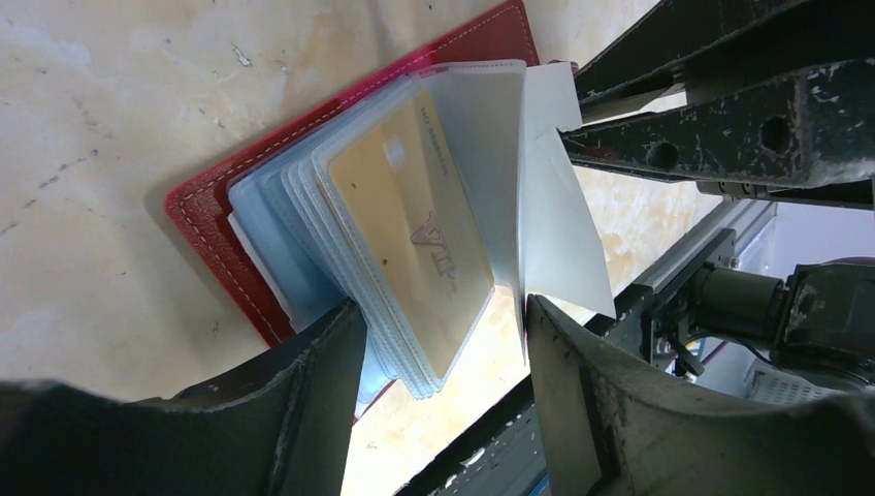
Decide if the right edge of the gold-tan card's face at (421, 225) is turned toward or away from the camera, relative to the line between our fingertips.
away
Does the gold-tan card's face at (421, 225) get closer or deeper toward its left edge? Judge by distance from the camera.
closer
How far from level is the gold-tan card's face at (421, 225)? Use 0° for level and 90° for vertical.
12 degrees
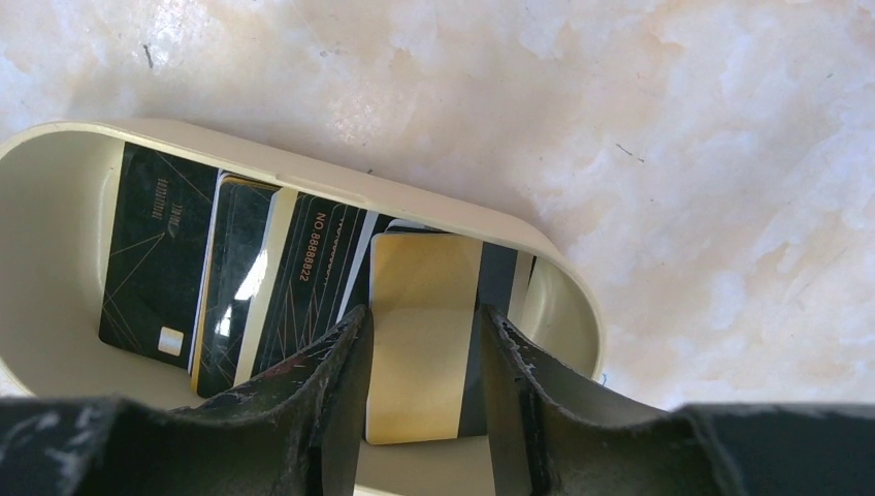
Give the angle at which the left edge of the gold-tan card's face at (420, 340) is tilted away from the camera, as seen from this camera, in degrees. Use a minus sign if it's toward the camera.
-5
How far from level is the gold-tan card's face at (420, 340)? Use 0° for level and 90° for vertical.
7 degrees
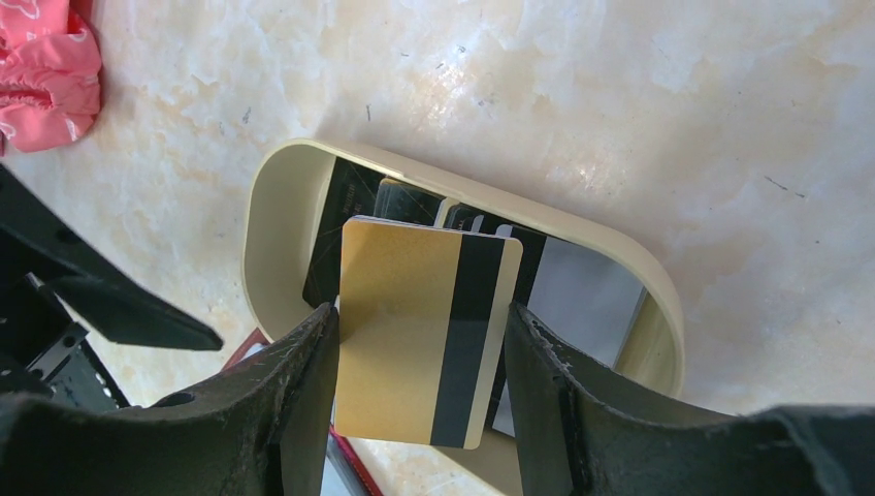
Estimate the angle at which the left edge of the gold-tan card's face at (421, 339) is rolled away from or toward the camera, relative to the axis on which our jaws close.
1 degree away
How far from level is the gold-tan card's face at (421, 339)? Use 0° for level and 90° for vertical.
32 degrees
